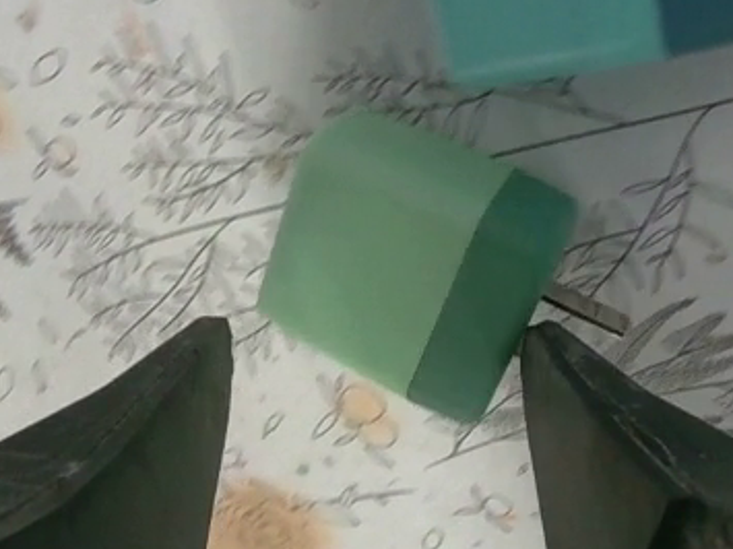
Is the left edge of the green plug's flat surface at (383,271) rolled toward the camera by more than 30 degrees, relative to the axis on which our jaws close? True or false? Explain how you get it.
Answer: Normal (right, down, forward): x=-0.37, y=0.24, z=-0.90
Line between the fingertips: x=1.00, y=0.00, z=-0.02
Result: False.
